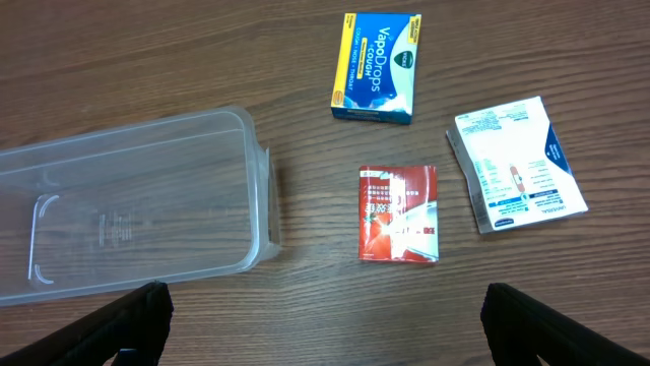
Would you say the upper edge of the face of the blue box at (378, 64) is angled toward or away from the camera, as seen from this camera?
Away
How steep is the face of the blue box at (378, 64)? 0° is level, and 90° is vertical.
2°
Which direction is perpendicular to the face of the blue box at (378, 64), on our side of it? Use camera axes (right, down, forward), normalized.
[-0.16, -0.20, -0.97]
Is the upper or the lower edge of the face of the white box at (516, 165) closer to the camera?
Lower
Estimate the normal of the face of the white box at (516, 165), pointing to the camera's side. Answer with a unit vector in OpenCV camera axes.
[-0.08, -0.26, -0.96]
